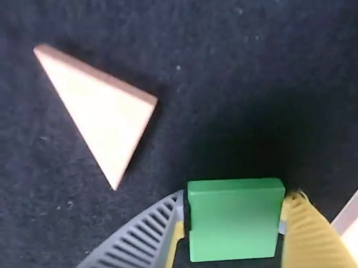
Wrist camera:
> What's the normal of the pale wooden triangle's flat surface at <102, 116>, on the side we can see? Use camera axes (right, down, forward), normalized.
x=-0.11, y=0.45, z=-0.89
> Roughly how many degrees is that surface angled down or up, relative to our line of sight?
25 degrees down
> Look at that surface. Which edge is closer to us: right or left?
The right edge
